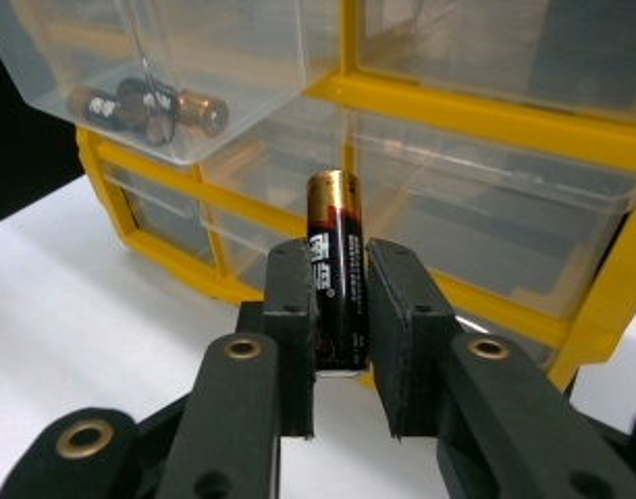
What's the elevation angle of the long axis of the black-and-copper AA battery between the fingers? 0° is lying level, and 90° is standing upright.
29°.
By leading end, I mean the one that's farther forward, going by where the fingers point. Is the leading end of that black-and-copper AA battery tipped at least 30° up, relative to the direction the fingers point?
Yes.
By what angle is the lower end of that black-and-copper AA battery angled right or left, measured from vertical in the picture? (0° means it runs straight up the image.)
5° right.
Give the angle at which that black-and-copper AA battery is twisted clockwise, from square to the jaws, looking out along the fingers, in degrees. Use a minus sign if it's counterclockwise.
-4
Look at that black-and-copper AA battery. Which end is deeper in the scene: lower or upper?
The upper end.
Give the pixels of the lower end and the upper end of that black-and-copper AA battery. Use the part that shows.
<346, 375> and <329, 171>
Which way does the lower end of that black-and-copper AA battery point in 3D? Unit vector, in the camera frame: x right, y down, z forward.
x=0.07, y=0.94, z=-0.33
